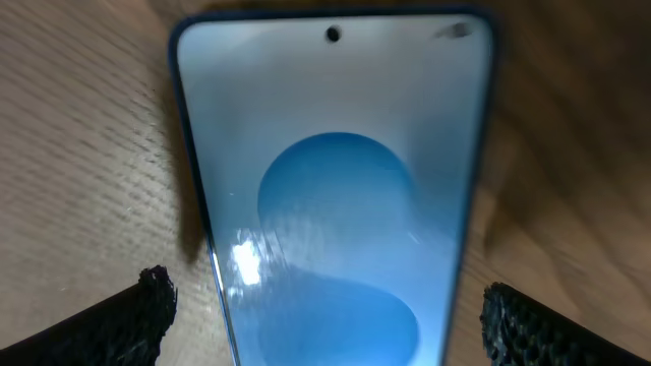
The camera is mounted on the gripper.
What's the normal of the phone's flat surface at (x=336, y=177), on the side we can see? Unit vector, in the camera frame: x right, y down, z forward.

[0.05, 0.40, -0.92]

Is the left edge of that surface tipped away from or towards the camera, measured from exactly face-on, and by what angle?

Towards the camera by 5 degrees.

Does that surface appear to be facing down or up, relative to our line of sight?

Down.

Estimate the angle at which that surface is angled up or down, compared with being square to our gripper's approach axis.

Up by 3 degrees.

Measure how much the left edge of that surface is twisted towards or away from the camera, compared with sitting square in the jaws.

Towards the camera by 3 degrees.

